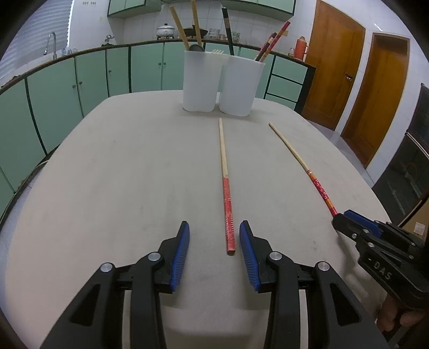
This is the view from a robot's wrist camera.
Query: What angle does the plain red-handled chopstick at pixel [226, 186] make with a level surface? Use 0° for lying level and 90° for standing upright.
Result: 1 deg
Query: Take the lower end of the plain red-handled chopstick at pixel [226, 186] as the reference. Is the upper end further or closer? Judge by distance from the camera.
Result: further
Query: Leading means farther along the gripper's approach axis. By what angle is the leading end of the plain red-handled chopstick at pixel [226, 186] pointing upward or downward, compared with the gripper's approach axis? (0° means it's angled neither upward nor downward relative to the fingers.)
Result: 30 deg up
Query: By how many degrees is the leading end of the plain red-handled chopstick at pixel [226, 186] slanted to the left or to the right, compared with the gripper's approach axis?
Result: 1 deg left
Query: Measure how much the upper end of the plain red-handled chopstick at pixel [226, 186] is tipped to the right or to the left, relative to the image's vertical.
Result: 5 deg left
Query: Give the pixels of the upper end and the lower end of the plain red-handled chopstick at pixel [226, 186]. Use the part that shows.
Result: [219, 118] and [231, 255]
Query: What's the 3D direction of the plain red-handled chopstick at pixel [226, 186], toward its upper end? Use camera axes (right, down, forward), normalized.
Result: x=-0.01, y=-0.67, z=0.74
